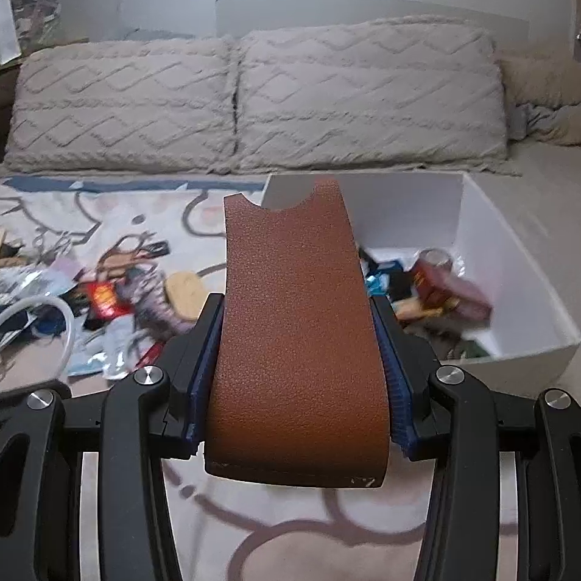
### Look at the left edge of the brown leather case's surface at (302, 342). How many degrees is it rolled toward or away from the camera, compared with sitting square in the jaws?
0 degrees

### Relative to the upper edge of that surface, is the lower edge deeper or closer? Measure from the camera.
Closer

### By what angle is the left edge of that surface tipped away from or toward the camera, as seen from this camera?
1 degree toward

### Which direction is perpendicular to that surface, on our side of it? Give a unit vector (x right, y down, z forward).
[-0.01, -0.65, -0.76]

